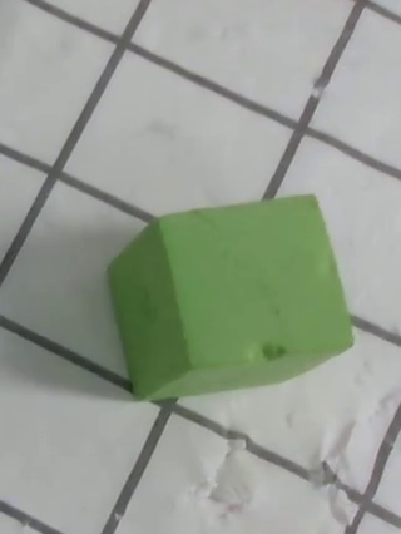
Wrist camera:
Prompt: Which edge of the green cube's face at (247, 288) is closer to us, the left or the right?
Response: The left edge.

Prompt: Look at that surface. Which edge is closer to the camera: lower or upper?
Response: The lower edge.

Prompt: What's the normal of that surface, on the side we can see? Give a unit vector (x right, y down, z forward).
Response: x=0.34, y=-0.33, z=-0.88

